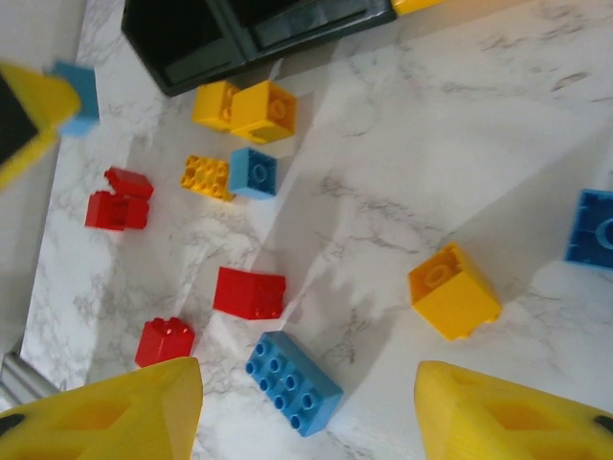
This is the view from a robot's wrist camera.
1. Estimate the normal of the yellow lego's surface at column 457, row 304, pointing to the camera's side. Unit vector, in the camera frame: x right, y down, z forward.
x=-0.18, y=0.40, z=-0.90
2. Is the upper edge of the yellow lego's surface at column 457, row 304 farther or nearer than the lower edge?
Nearer
